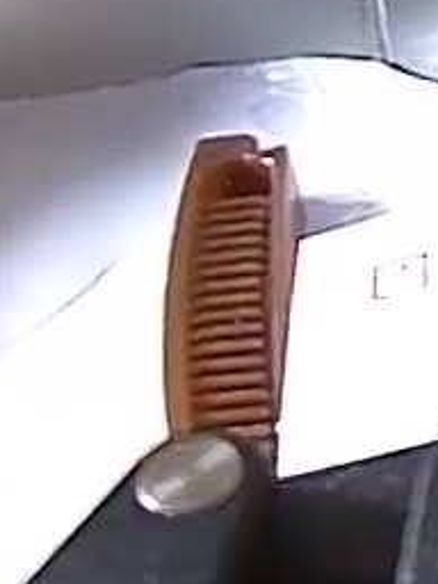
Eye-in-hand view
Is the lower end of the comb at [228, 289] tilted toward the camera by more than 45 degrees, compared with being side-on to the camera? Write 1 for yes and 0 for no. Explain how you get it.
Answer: Ends: lower [220, 442]; upper [242, 136]
Axis, upper to lower (right, down, forward): [-0.08, 0.60, -0.80]
Result: 1
